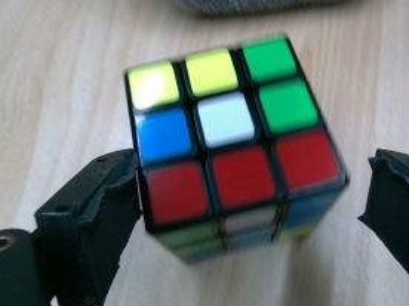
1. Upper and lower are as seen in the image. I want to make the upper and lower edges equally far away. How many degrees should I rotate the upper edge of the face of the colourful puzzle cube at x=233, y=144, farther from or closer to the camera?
turn it closer to the camera by 27°
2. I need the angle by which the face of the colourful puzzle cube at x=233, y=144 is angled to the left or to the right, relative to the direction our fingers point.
left by 2°
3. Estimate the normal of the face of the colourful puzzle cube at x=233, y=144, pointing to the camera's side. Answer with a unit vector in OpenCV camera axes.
(-0.10, -0.42, -0.90)
